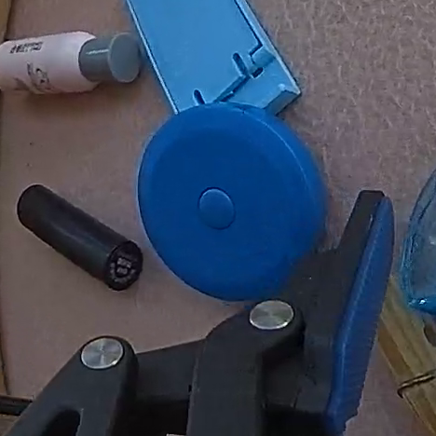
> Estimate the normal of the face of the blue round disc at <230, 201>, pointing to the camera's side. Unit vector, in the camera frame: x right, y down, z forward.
[-0.44, 0.24, -0.87]
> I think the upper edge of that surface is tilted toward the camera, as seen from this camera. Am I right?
Yes.
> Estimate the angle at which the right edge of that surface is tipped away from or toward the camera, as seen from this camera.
Toward by 25 deg.
